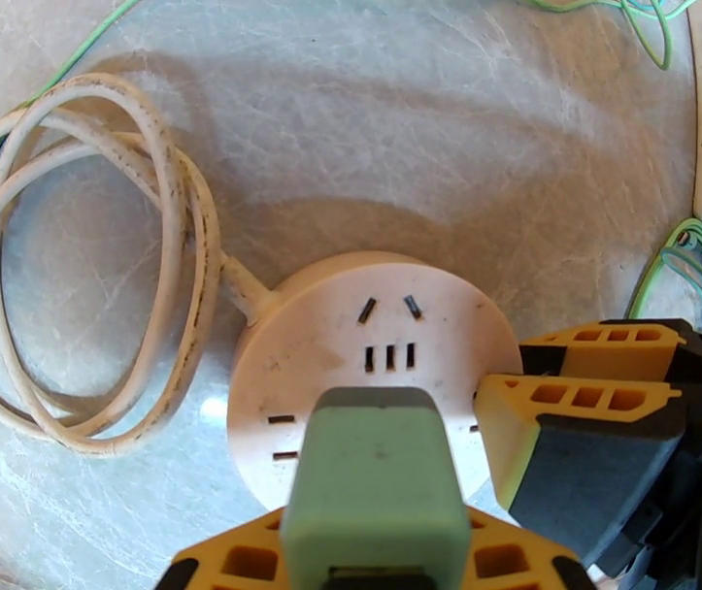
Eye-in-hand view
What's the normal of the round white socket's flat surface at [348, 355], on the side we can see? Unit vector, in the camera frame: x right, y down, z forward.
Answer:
x=0.22, y=0.20, z=-0.96
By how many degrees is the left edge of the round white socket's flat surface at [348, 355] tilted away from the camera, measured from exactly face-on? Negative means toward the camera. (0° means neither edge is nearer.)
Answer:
-13
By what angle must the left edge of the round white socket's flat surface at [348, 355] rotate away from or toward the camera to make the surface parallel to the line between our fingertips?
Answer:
turn it away from the camera by 15 deg
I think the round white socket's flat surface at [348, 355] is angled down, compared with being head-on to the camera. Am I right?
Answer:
yes
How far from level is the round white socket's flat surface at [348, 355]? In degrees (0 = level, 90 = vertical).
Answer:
1 deg
